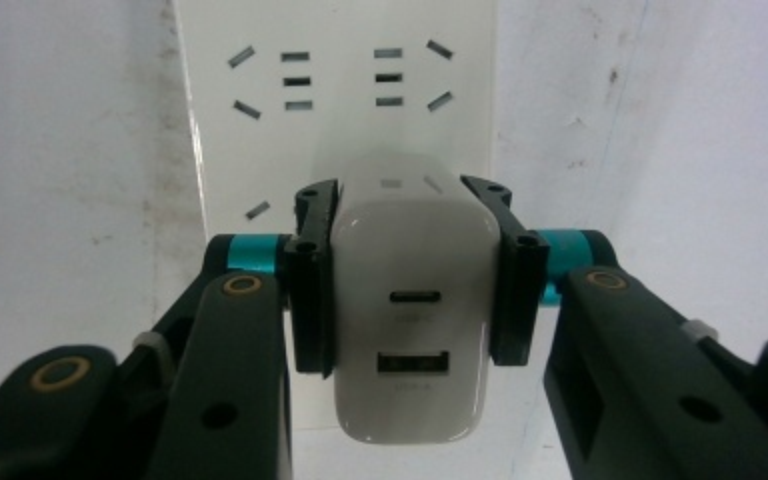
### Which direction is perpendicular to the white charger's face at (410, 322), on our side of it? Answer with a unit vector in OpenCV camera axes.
(0.05, 0.31, -0.95)

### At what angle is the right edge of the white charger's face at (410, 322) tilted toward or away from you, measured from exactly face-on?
7 deg away

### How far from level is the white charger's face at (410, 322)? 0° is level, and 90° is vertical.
4 deg

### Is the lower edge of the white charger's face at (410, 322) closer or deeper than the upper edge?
deeper

